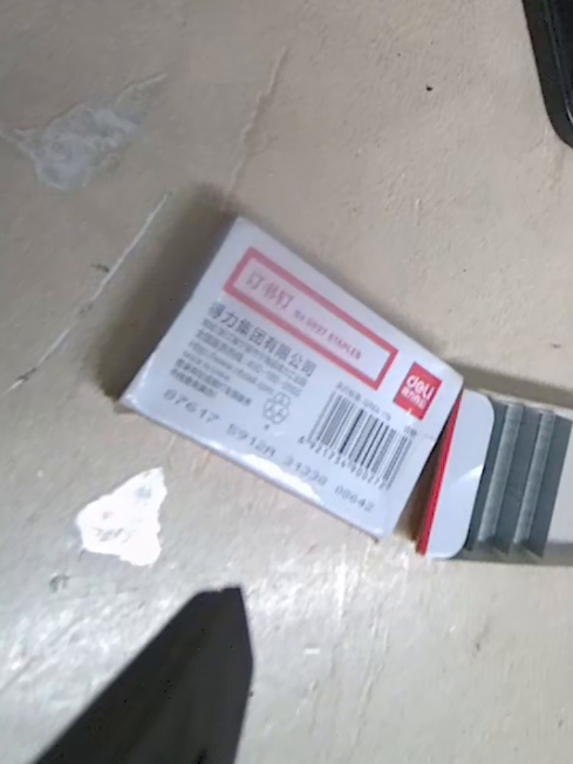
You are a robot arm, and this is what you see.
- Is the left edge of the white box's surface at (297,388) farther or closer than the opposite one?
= Closer
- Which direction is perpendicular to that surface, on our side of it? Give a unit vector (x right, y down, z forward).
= [0.41, 0.20, -0.89]
